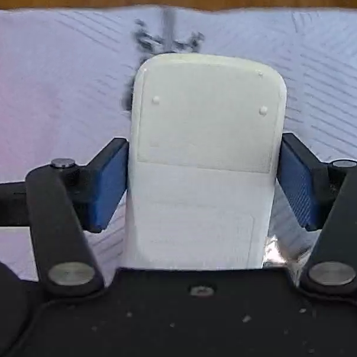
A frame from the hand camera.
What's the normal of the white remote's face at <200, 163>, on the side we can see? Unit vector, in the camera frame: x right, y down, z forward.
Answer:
x=-0.08, y=0.26, z=-0.96
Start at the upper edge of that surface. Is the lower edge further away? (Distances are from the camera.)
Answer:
Yes.
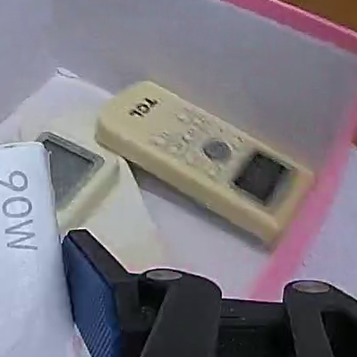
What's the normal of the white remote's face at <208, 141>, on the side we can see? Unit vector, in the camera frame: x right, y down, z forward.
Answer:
x=0.18, y=-0.61, z=-0.77
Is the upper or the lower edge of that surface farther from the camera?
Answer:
Upper.
